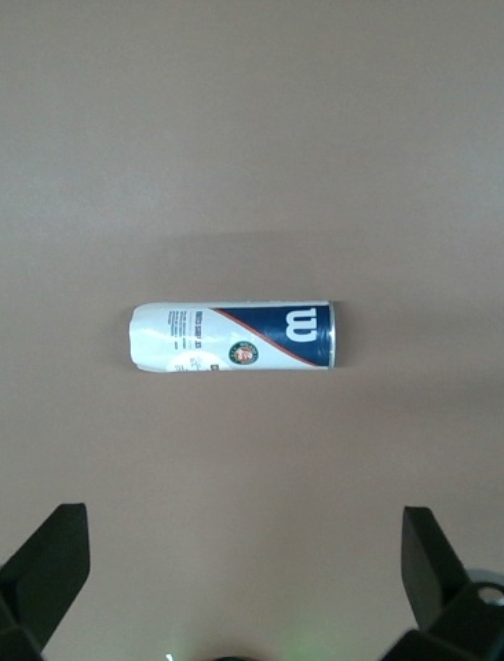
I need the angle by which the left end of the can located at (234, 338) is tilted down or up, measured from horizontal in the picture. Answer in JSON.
{"direction": "down", "degrees": 1}
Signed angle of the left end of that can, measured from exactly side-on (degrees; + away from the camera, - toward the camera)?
2
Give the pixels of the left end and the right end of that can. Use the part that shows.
(130, 340) and (334, 336)
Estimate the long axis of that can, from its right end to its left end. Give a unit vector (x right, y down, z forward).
x=-1.00, y=0.02, z=0.01
